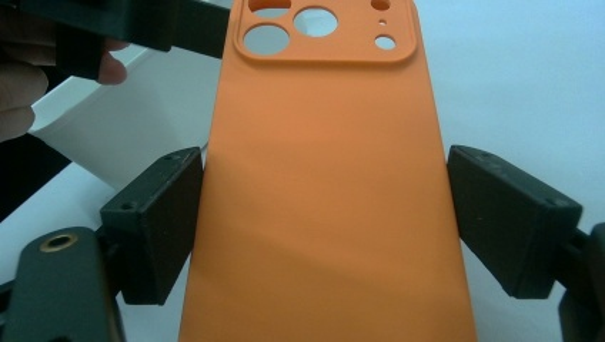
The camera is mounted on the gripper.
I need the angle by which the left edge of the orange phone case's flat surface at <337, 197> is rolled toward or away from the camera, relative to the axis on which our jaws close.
1° away

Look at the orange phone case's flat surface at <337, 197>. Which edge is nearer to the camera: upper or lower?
lower

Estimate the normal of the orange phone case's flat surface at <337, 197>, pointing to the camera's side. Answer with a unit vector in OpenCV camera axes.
[-0.01, -0.36, -0.93]

